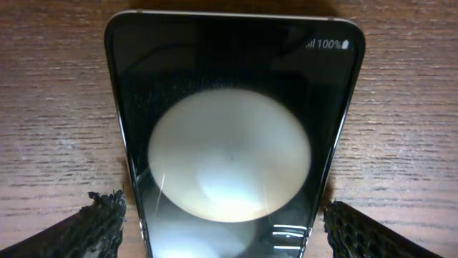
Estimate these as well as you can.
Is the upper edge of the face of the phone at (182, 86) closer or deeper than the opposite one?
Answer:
Closer
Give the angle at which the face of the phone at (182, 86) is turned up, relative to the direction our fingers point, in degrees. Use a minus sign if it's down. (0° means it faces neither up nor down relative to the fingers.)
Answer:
-1
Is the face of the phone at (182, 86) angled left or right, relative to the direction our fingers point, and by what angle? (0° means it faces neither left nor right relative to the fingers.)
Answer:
1° left
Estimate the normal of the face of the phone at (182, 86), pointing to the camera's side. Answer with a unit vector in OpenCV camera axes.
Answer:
x=-0.02, y=0.45, z=-0.89
